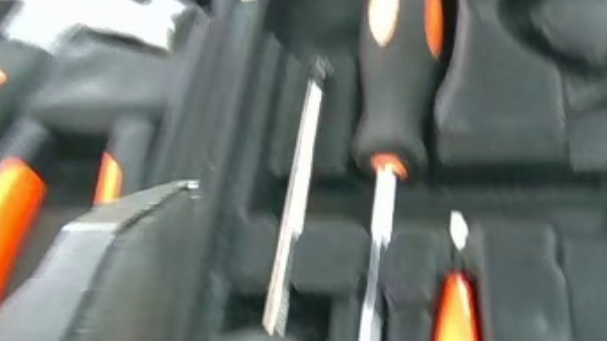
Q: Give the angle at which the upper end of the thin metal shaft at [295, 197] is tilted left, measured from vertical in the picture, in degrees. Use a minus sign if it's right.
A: -10
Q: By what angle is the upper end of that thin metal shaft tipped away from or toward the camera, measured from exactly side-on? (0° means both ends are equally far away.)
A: 36° away from the camera
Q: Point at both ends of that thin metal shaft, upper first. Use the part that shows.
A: [320, 63] and [271, 334]
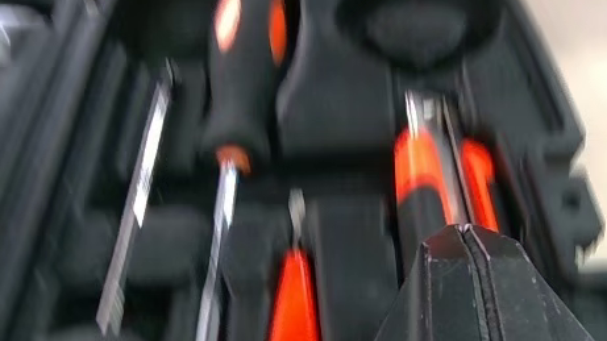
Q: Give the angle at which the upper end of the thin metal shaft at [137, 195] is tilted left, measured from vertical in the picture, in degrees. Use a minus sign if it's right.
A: -14
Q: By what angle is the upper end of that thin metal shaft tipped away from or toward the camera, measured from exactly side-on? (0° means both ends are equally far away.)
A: 38° away from the camera
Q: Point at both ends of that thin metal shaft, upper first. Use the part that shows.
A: [171, 63] and [102, 333]
